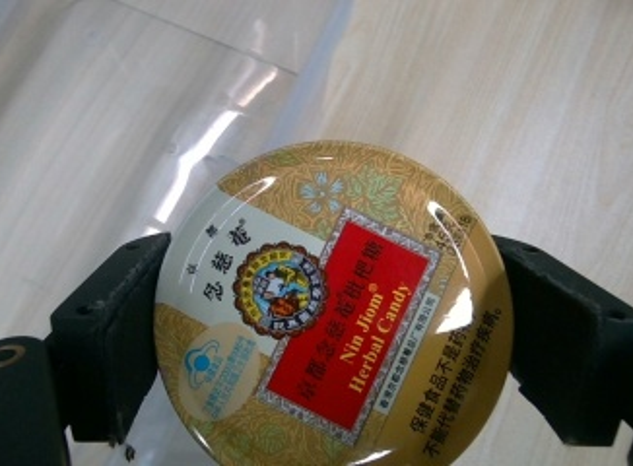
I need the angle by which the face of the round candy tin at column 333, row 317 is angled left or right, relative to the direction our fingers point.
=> 2 degrees left.
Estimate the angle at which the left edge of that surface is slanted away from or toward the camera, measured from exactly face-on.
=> 5 degrees toward.
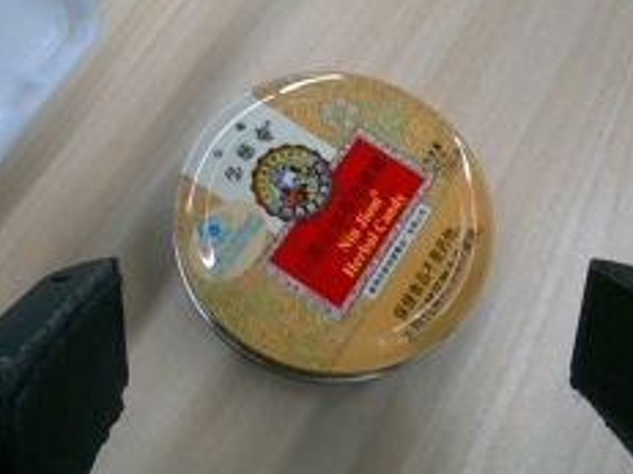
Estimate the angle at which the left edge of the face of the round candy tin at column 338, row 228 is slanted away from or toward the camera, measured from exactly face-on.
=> 9 degrees toward.
